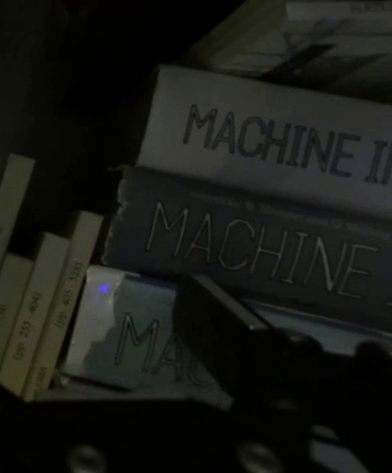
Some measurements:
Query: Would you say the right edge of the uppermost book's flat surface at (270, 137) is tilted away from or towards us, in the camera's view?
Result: away
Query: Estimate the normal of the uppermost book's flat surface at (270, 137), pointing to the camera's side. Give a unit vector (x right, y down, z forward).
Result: x=0.39, y=-0.03, z=-0.92
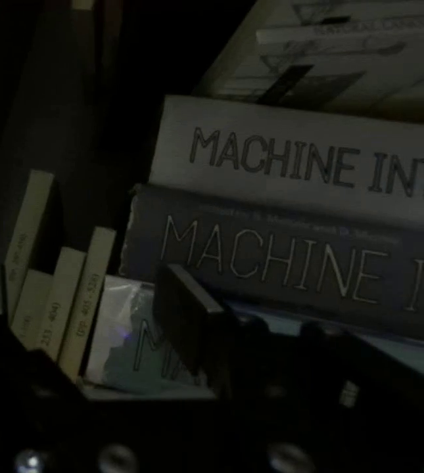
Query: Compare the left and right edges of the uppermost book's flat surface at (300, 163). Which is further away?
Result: right
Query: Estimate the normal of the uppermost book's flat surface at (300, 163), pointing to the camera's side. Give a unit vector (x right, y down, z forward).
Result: x=0.27, y=-0.17, z=-0.95
